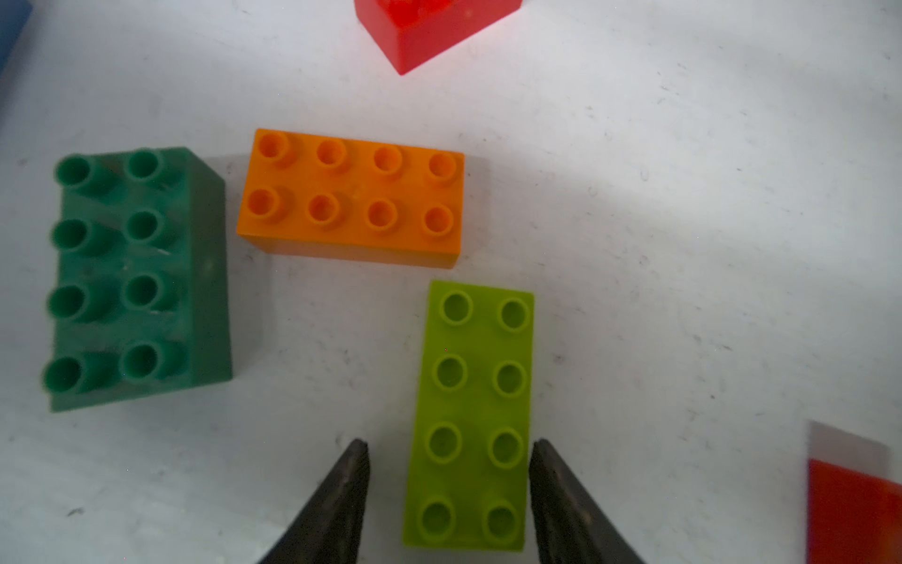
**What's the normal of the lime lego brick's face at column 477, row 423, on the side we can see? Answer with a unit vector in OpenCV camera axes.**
x=0.09, y=-0.18, z=-0.98

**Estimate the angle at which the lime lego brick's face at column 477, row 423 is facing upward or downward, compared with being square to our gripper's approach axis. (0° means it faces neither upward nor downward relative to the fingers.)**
38° up.

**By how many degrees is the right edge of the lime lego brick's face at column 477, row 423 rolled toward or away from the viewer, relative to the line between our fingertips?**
5° away.

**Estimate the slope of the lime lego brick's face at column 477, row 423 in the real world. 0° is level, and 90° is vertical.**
2°.

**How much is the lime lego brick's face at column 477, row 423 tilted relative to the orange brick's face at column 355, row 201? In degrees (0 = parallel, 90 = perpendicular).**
7°.

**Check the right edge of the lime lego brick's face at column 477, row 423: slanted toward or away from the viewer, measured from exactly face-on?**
Away.

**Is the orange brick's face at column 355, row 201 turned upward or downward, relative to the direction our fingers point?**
Up.

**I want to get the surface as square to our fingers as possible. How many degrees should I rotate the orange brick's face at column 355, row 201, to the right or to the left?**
Turn it 9° left.

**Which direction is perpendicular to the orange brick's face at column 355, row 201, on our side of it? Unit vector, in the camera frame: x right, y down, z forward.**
x=0.13, y=-0.06, z=-0.99

